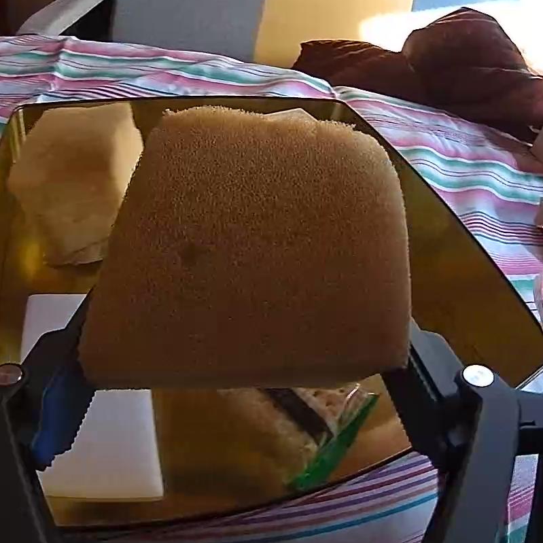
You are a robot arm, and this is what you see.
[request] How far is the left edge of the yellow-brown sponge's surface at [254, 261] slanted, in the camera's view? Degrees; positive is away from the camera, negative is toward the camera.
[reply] -2
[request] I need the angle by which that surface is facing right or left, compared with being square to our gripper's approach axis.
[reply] left by 1 degree
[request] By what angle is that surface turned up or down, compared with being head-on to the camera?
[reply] up by 16 degrees
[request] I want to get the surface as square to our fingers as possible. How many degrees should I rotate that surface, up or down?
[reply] turn it down by 43 degrees
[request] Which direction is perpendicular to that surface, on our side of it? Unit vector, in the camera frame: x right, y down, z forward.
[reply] x=0.07, y=-0.25, z=-0.97
